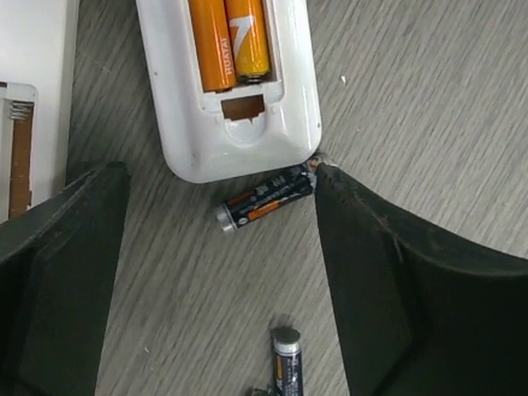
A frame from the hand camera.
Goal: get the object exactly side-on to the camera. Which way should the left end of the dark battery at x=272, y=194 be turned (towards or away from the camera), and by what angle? turn it 3° away from the camera
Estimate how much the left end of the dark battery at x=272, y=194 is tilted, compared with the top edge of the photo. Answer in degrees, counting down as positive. 27
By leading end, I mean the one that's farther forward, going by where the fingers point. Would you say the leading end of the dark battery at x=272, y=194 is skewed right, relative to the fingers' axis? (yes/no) yes
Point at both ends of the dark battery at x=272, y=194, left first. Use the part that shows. x=218, y=222 and x=326, y=166
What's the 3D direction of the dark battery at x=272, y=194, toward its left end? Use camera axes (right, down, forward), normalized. (-0.89, 0.46, -0.02)
